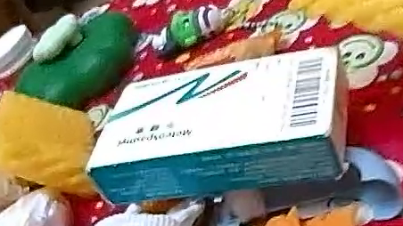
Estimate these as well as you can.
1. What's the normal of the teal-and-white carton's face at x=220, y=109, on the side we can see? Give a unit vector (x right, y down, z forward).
[-0.35, -0.75, -0.56]
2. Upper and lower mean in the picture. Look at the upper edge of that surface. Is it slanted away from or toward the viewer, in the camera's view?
away from the viewer
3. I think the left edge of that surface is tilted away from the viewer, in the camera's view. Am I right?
yes
